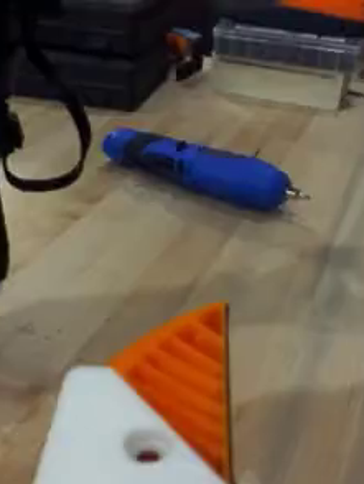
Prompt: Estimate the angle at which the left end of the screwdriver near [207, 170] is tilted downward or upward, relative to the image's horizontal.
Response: 16 degrees up.

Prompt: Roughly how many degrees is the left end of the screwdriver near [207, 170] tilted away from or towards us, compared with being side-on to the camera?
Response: 28 degrees away.

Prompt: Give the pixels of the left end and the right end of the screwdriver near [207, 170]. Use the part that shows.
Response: [104, 140] and [306, 199]

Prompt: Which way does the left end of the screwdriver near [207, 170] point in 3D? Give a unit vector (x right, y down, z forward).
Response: [-0.84, -0.29, 0.46]

